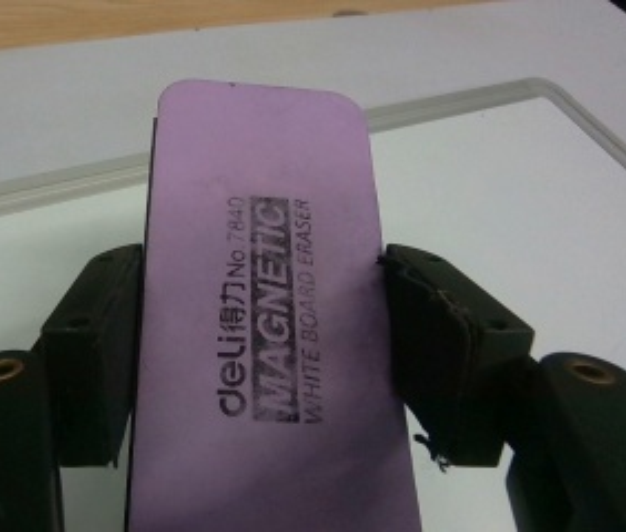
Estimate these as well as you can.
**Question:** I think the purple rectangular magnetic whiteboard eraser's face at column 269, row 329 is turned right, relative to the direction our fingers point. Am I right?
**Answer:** Yes

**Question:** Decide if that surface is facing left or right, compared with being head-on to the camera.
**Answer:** Right

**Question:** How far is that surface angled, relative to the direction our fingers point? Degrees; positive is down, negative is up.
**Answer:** -42

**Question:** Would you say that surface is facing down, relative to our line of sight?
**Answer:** No

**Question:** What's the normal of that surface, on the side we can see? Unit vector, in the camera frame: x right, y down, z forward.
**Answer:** [0.29, -0.40, -0.87]

